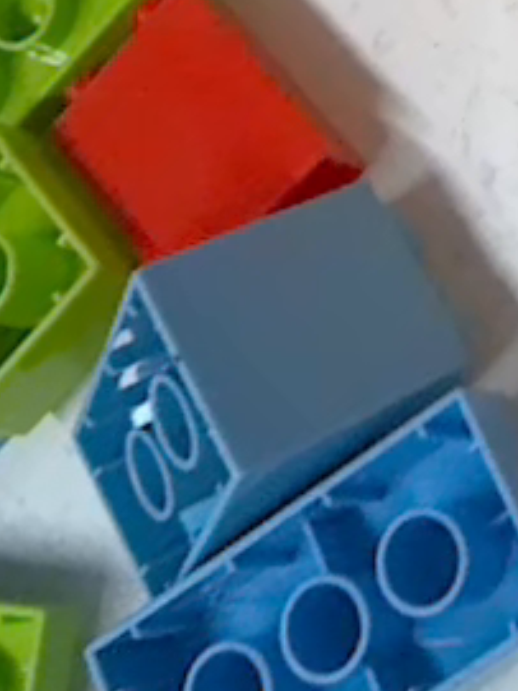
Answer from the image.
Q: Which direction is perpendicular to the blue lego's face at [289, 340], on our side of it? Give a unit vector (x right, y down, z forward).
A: x=0.25, y=-0.46, z=-0.85
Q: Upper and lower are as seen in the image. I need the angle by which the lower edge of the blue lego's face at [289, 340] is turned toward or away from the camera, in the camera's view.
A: toward by 29°
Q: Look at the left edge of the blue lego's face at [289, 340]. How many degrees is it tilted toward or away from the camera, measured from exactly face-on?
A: toward by 17°
